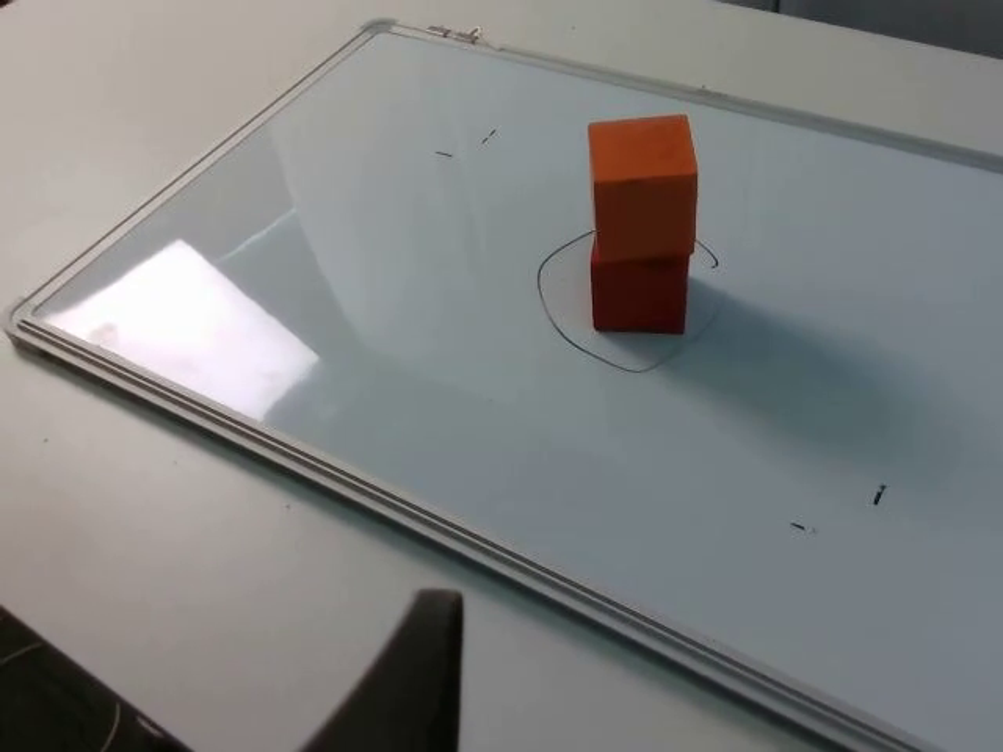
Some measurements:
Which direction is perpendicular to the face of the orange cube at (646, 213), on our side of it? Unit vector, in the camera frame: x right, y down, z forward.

(-0.09, 0.72, -0.69)

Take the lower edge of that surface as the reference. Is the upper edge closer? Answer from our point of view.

Yes.

